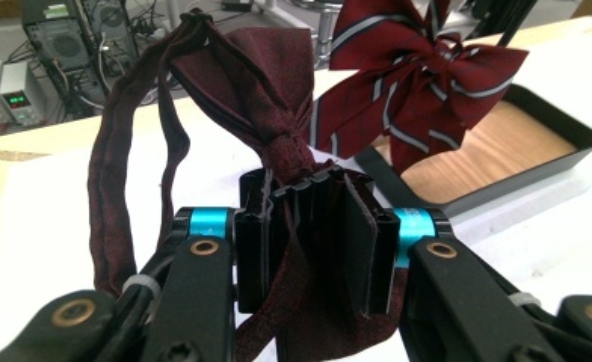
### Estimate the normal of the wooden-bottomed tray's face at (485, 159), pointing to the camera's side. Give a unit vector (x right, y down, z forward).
x=0.11, y=-0.63, z=-0.77

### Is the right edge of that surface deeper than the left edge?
yes

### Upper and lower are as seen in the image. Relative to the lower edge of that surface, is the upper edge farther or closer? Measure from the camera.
farther

